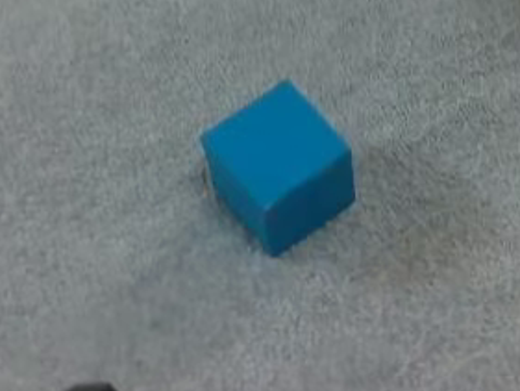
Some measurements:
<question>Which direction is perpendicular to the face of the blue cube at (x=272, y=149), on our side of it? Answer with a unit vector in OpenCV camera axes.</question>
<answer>[-0.10, -0.39, -0.92]</answer>
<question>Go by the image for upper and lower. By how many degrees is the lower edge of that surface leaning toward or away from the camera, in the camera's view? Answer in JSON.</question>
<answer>{"direction": "toward", "degrees": 25}</answer>
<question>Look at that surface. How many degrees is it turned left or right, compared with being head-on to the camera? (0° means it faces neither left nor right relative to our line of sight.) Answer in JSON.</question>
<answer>{"direction": "left", "degrees": 6}</answer>
